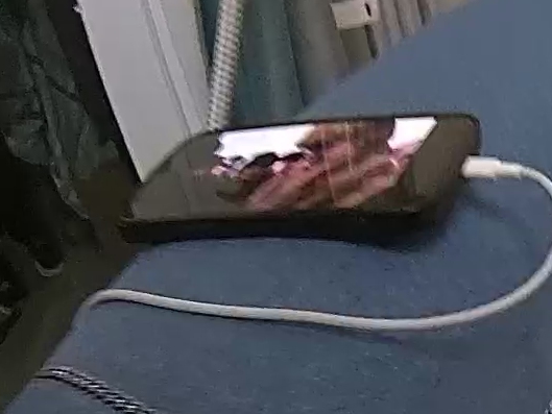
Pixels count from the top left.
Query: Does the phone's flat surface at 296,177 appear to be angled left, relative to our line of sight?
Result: Yes.
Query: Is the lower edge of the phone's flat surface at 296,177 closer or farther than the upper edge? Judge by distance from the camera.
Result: Closer.
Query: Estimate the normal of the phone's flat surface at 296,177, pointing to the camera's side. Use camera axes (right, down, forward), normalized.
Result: (-0.30, -0.82, -0.49)
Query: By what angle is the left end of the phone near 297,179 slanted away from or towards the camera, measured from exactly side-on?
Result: 29° away.
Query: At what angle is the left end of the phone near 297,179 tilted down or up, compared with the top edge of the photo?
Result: 5° down.
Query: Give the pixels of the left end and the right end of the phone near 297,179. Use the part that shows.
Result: 119,199 and 479,169
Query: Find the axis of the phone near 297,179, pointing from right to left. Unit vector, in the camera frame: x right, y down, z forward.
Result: (-0.88, 0.03, 0.48)
